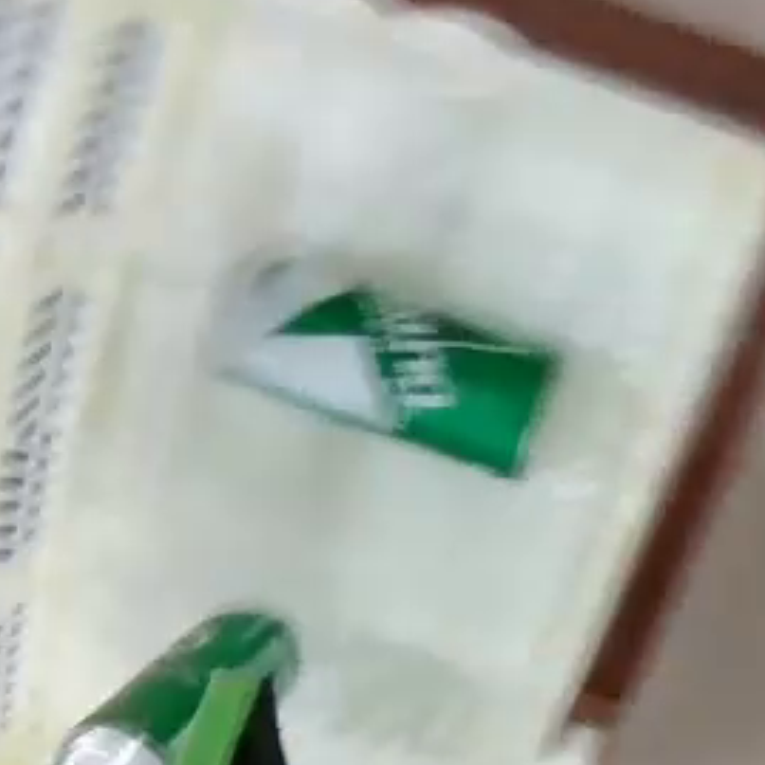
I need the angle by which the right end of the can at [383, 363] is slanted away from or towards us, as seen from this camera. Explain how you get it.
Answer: Ends: right [540, 423]; left [226, 303]
Axis, left to right (right, down, forward): [0.91, 0.35, -0.23]
Result: towards us by 14°
